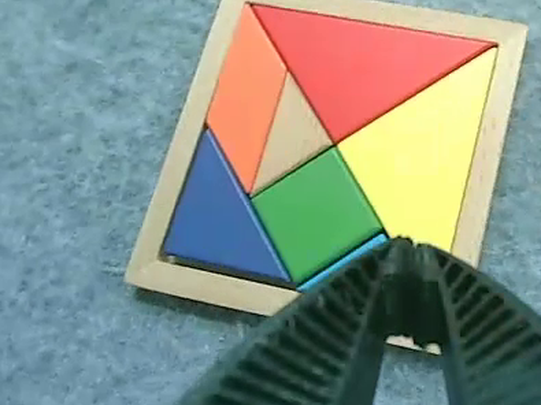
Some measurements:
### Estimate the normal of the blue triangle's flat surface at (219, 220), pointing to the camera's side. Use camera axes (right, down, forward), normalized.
(-0.36, -0.16, -0.92)

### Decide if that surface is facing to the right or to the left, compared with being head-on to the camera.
Left

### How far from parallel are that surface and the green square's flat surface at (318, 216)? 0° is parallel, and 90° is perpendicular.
0 degrees

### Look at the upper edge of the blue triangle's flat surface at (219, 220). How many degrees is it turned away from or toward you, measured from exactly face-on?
Away by 8 degrees

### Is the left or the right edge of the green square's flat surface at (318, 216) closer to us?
Right

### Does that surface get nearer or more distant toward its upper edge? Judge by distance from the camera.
More distant

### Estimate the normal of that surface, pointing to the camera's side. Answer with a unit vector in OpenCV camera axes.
(-0.35, -0.16, -0.92)

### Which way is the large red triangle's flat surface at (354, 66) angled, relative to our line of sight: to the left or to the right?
Left

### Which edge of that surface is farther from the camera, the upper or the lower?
Upper

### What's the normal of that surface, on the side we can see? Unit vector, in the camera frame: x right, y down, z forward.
(-0.35, -0.20, -0.92)

